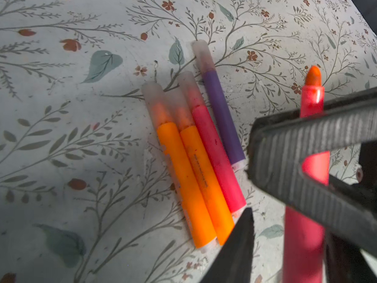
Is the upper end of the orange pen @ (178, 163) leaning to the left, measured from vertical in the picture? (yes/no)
yes
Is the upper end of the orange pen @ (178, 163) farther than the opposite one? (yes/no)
yes
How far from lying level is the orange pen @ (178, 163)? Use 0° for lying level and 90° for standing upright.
0 degrees
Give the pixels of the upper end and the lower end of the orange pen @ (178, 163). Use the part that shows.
(150, 82) and (207, 249)
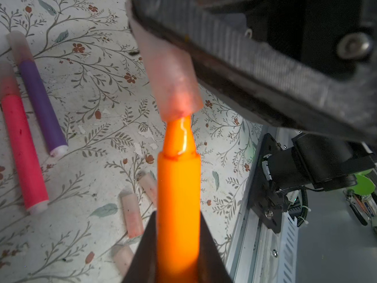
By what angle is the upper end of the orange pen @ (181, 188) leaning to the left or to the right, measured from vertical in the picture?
3 degrees left
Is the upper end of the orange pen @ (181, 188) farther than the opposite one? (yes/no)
no
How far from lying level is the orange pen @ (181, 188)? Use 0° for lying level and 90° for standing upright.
25 degrees
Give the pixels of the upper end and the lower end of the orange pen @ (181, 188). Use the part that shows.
(177, 115) and (185, 282)
